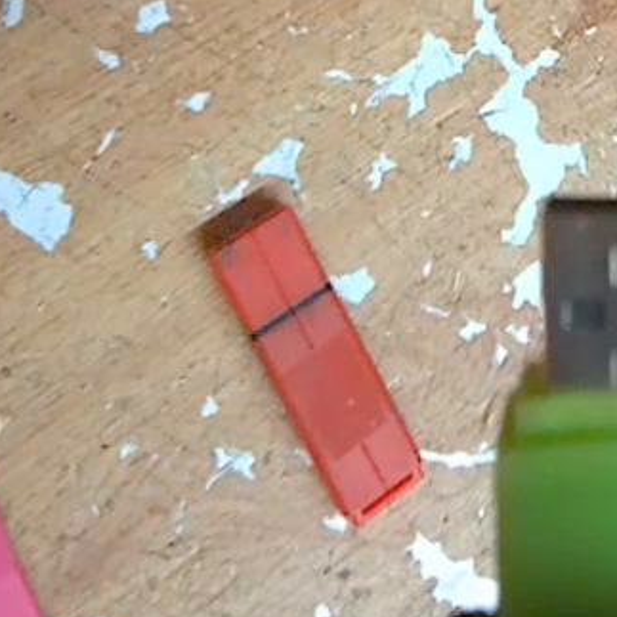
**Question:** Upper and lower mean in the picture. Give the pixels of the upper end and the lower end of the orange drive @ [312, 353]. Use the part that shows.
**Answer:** [238, 203] and [388, 508]

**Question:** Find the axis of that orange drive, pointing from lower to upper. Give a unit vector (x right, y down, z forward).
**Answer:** [-0.48, -0.87, -0.12]

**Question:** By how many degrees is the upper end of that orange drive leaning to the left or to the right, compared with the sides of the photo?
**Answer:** 26 deg to the left.

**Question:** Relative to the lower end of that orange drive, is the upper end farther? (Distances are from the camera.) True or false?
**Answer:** False.

